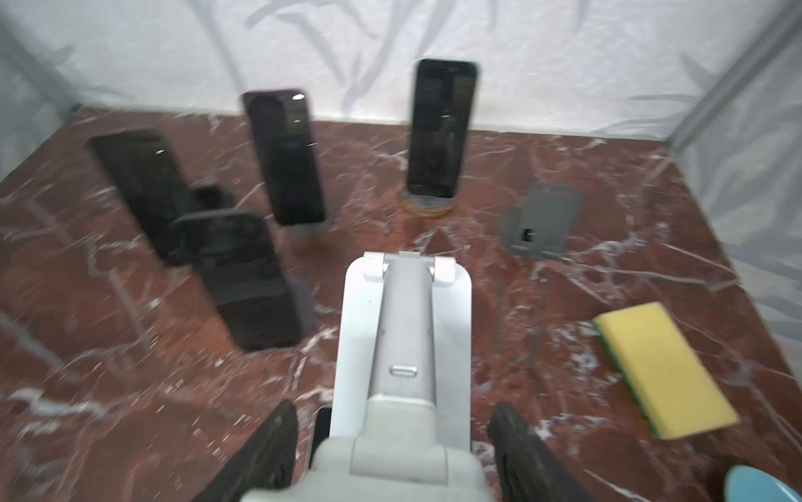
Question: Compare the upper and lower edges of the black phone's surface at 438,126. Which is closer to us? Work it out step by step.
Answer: Normal (right, down, forward): x=-0.10, y=0.57, z=-0.81
Result: the upper edge

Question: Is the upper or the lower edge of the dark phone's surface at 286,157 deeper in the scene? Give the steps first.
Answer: Normal (right, down, forward): x=0.12, y=0.53, z=-0.84
Result: the lower edge

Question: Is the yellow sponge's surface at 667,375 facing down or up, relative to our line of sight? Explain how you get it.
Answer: Normal (right, down, forward): x=-0.03, y=-0.53, z=-0.85
Result: up

